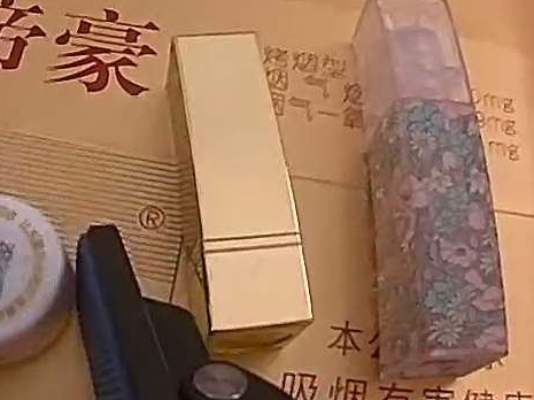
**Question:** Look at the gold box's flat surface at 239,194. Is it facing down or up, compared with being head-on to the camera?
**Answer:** Up

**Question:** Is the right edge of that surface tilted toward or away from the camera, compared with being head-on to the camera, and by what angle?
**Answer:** Away by 8 degrees

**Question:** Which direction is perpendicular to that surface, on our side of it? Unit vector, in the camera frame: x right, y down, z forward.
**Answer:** (0.16, -0.43, -0.89)

